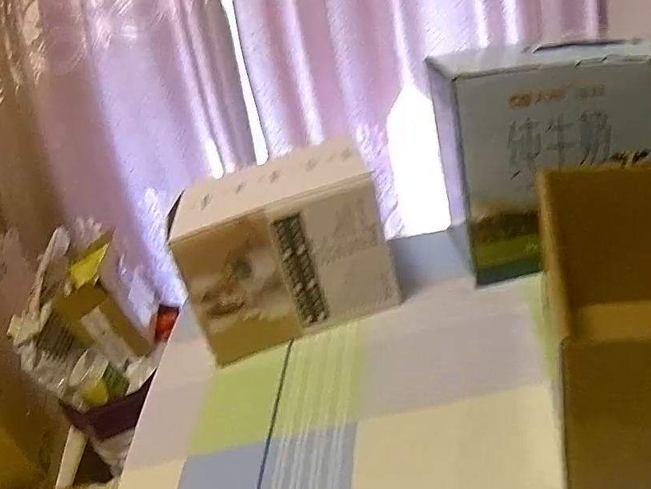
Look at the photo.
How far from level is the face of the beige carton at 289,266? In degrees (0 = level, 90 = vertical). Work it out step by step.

Normal (right, down, forward): (0.12, 0.41, -0.90)
Up: (-0.27, -0.87, -0.42)
Result: 89°.

